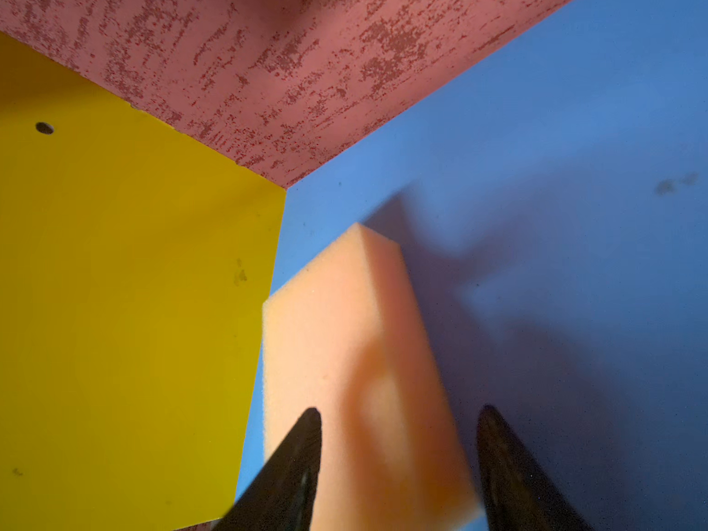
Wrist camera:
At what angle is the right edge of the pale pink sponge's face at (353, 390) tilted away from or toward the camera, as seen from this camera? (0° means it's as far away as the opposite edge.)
Toward the camera by 44 deg

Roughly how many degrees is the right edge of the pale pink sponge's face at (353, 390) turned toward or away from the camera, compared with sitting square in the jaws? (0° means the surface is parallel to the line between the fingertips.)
Toward the camera by 38 deg

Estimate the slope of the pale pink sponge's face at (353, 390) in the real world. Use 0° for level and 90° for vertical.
1 deg

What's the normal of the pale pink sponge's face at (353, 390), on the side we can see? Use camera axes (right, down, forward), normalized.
(-0.70, -0.30, -0.65)

